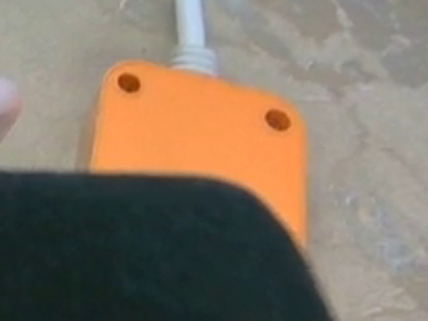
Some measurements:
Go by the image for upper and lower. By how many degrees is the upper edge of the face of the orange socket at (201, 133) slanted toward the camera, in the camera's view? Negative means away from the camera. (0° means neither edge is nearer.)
-20

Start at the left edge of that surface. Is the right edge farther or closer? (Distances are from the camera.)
farther

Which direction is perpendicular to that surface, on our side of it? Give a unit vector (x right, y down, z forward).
[0.28, -0.31, -0.91]

